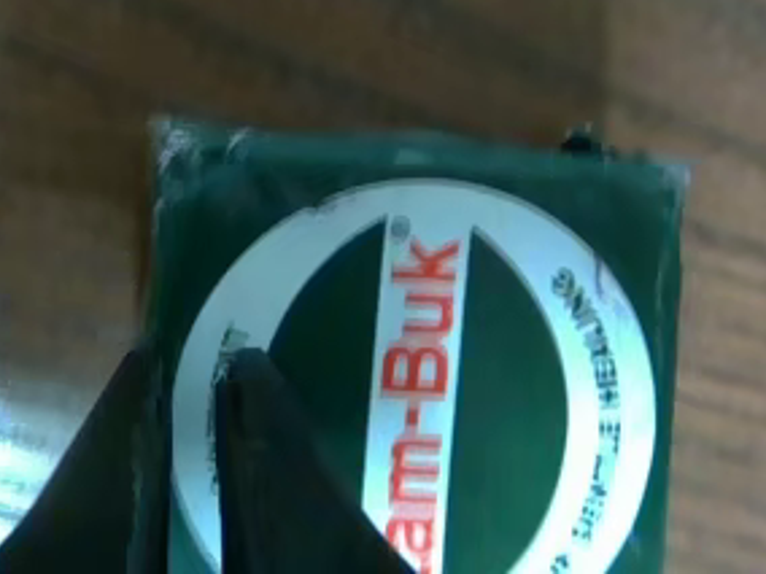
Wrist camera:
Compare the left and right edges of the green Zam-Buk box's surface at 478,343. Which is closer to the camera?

left

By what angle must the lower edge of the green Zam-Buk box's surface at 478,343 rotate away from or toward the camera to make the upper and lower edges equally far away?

turn it 15 degrees toward the camera

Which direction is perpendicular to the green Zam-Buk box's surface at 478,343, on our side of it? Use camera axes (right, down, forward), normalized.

(0.27, 0.19, -0.94)

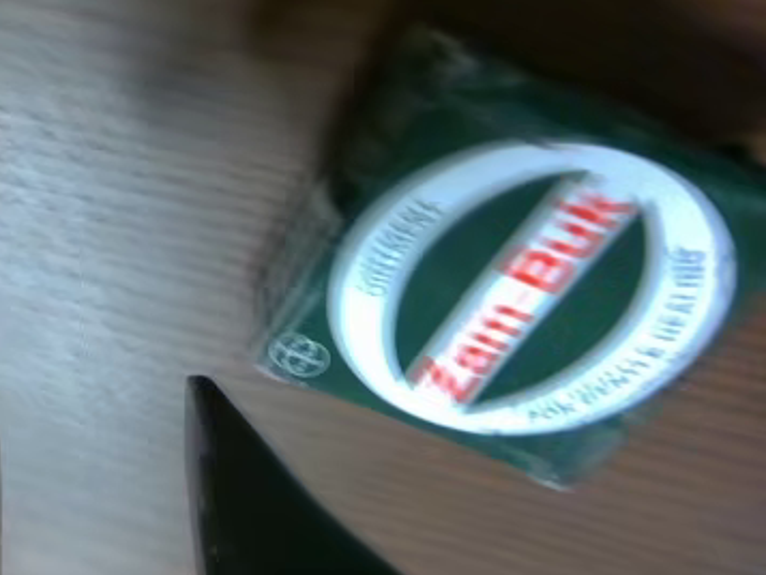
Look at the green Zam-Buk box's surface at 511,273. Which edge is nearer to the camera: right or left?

left

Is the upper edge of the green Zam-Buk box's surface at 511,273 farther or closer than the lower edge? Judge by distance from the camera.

closer

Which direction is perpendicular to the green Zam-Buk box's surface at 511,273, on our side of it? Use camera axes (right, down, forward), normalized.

(0.19, 0.52, -0.83)

